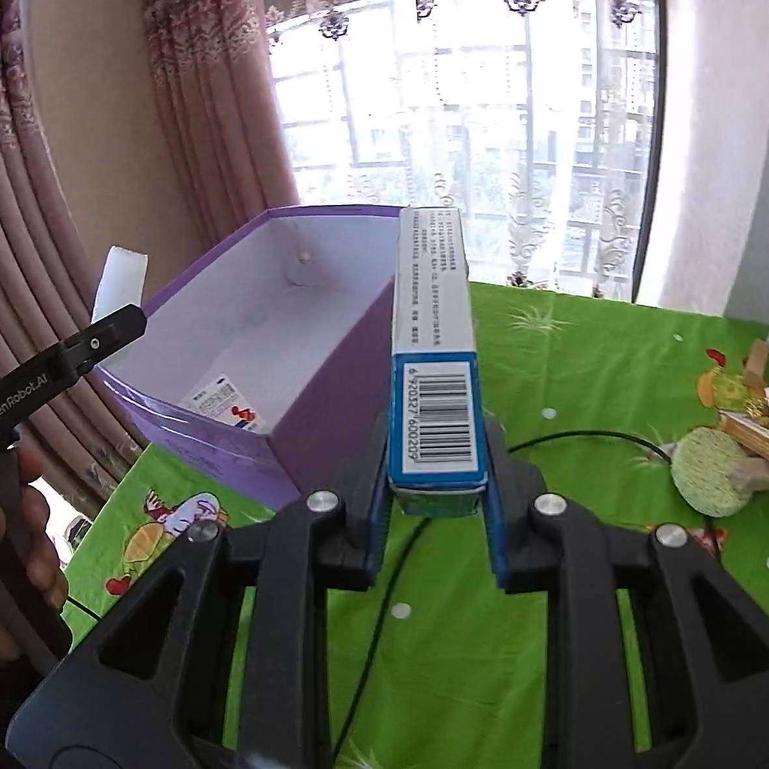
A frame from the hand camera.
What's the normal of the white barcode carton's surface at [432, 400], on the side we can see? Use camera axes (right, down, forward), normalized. (-0.15, -0.55, -0.83)
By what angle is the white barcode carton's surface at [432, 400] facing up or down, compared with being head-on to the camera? 31 deg up
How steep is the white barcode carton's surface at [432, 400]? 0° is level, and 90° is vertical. 10 deg
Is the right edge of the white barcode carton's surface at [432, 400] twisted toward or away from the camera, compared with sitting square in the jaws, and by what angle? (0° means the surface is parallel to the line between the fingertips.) 3 deg toward
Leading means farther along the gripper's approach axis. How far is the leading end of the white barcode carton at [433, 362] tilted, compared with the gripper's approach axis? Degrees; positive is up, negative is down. 35
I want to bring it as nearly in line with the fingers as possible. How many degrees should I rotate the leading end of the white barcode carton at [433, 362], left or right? turn it 2 deg right
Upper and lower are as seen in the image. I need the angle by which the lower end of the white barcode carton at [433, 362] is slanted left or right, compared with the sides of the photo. 1 deg right
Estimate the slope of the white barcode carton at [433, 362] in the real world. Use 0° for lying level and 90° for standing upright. 12 deg
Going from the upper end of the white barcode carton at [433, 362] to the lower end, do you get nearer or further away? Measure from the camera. nearer
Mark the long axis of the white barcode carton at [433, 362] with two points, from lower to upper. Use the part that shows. [437, 516] and [430, 207]
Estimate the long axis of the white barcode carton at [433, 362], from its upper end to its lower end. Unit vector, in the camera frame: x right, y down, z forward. (-0.05, 0.85, -0.52)
